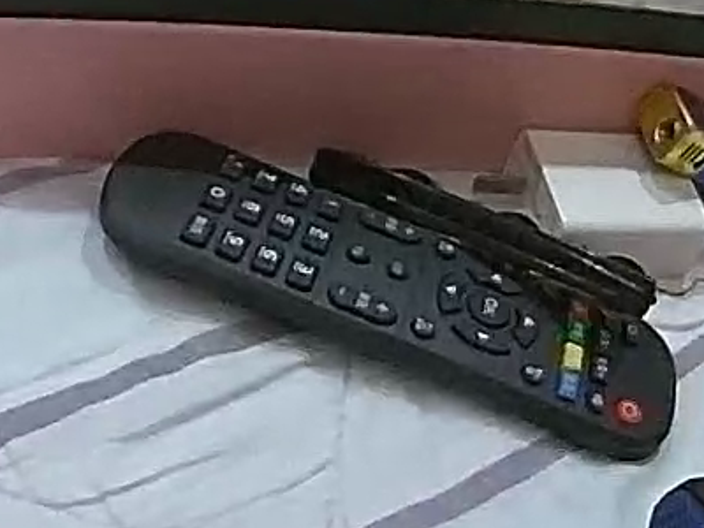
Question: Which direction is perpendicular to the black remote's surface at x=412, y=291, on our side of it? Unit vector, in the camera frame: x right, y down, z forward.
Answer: x=0.28, y=-0.64, z=-0.72

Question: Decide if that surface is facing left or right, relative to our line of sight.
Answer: right

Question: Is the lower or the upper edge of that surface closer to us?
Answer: lower

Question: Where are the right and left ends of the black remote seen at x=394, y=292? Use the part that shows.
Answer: x=676, y=411 and x=111, y=170

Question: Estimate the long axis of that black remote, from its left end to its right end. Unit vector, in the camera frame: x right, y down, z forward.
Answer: x=0.92, y=0.39, z=0.01

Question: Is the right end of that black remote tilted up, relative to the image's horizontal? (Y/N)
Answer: N

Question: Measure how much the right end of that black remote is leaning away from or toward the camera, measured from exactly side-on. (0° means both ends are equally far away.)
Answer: away by 3 deg

